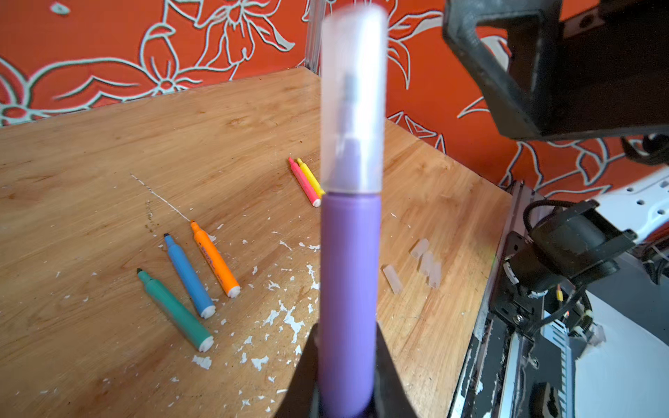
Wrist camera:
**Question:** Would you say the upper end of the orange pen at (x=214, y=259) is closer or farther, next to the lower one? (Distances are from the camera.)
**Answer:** Farther.

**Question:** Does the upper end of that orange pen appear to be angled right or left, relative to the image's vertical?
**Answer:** Left.

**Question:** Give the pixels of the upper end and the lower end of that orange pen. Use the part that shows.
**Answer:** (x=191, y=221) and (x=236, y=296)

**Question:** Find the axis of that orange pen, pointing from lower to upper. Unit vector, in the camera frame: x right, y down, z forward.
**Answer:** [-0.66, -0.65, 0.38]

